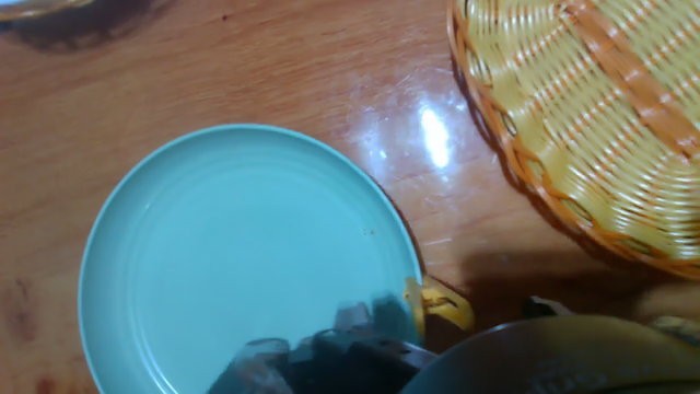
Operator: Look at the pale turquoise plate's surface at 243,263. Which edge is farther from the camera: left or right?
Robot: the left edge
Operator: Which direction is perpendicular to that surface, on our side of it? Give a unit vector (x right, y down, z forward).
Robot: [-0.18, 0.02, -0.98]
